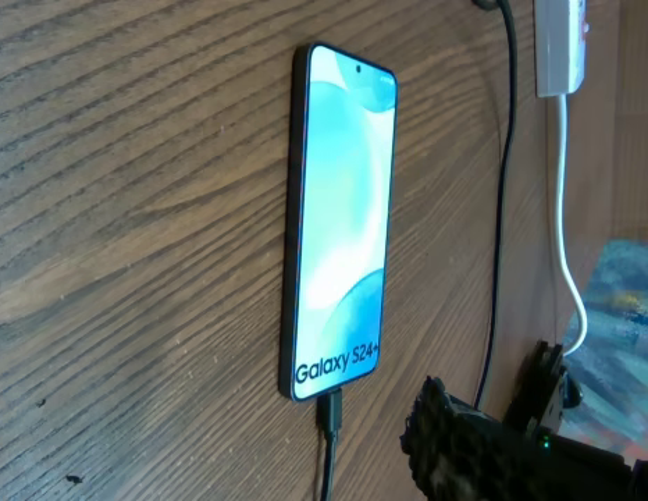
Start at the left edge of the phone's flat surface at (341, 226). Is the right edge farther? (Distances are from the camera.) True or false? true
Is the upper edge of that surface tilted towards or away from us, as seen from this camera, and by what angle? 7° towards
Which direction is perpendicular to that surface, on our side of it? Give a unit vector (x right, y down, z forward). [0.81, 0.10, -0.58]
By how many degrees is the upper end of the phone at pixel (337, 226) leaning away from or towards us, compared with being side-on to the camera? 4° towards
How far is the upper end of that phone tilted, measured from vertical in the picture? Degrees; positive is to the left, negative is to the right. -3
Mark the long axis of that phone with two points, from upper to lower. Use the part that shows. (345, 41) and (328, 404)
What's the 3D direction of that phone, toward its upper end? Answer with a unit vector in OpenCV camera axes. [0.04, -0.99, -0.11]
